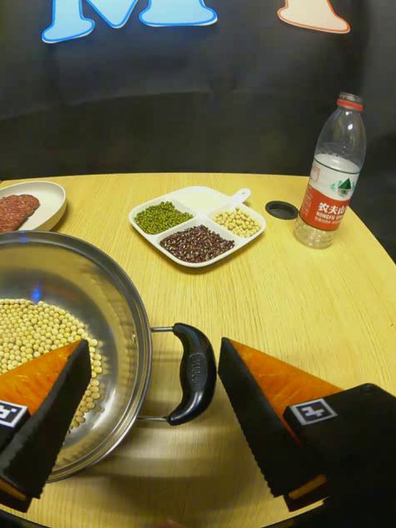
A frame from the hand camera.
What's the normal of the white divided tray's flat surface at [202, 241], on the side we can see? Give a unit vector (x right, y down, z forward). x=0.04, y=-0.67, z=-0.74
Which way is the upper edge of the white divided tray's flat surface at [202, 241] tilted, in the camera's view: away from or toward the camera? away from the camera
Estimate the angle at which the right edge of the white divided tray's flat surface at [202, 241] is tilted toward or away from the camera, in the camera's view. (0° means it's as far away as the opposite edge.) 4° away from the camera
